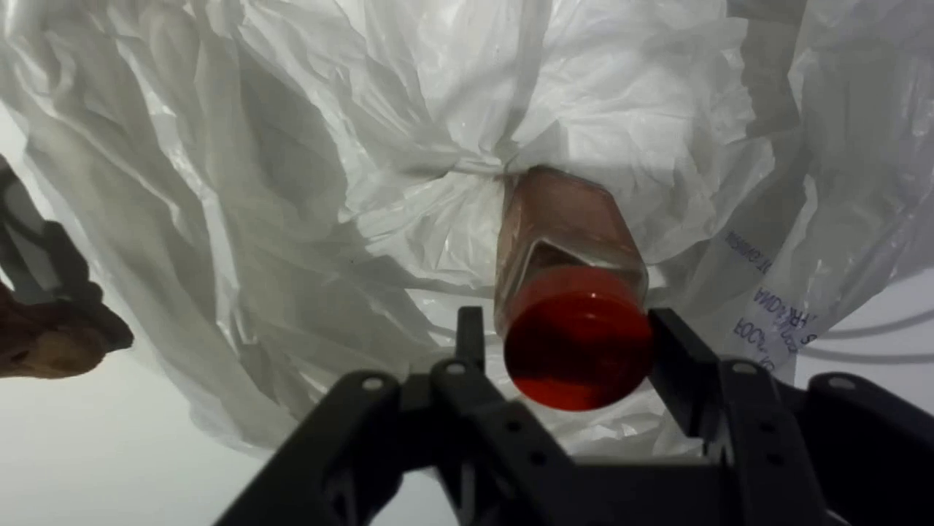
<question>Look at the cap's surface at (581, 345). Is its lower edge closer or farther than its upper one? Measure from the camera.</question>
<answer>Farther</answer>
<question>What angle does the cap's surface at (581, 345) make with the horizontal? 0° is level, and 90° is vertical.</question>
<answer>9°</answer>
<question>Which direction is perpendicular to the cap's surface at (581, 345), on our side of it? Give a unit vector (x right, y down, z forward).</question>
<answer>x=-0.14, y=0.39, z=-0.91</answer>
